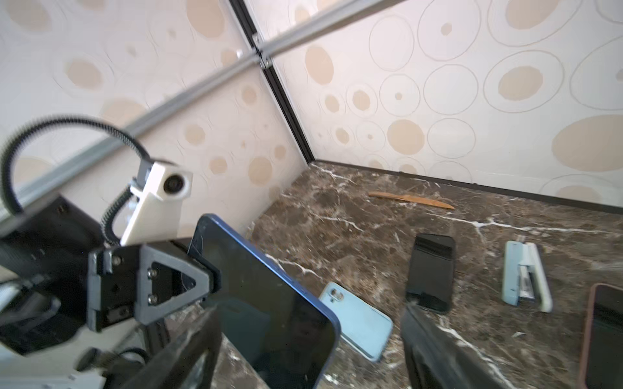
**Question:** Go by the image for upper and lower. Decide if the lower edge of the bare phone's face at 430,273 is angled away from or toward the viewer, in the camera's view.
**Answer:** toward

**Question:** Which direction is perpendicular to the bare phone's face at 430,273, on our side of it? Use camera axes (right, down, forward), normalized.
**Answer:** [-0.41, -0.72, -0.57]

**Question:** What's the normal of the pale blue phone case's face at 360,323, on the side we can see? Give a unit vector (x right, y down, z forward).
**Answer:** [-0.39, -0.72, -0.58]

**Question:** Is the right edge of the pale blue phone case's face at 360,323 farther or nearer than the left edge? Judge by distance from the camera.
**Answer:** nearer

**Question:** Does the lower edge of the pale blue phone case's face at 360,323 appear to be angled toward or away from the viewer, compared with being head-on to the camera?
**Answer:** toward

